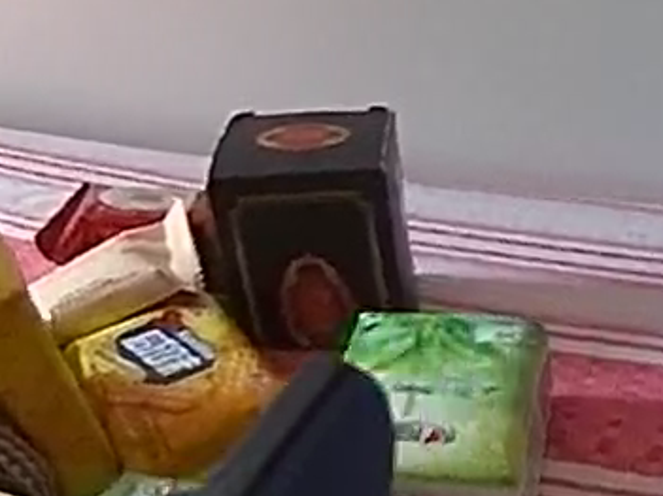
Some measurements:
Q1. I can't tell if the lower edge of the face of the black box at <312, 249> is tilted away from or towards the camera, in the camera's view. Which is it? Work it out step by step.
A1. Normal (right, down, forward): x=-0.10, y=0.43, z=-0.90
Result: Away from the camera.

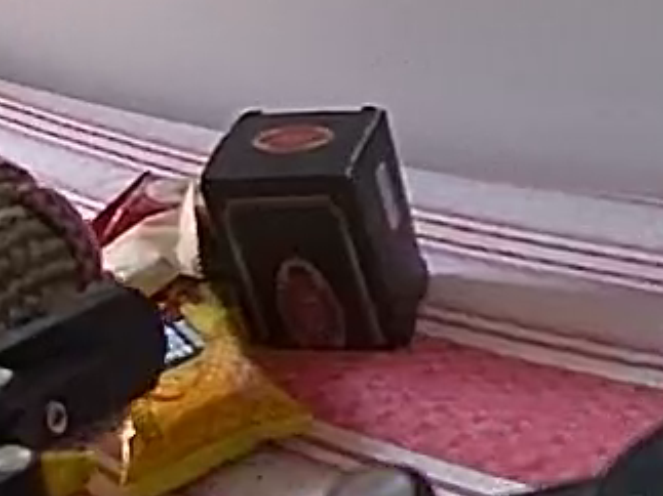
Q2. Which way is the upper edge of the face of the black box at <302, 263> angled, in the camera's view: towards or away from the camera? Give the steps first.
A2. Normal (right, down, forward): x=-0.29, y=0.46, z=-0.84
Result: Towards the camera.

